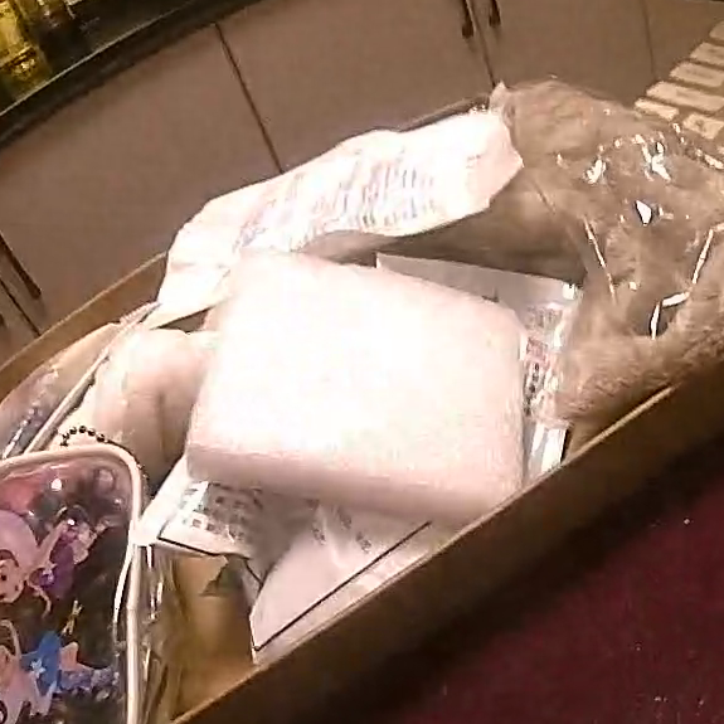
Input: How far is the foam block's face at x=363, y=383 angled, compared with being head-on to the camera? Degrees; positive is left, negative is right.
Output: -11
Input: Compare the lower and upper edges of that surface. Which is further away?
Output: The upper edge.
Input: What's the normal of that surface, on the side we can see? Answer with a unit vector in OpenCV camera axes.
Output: x=0.16, y=-0.56, z=-0.81
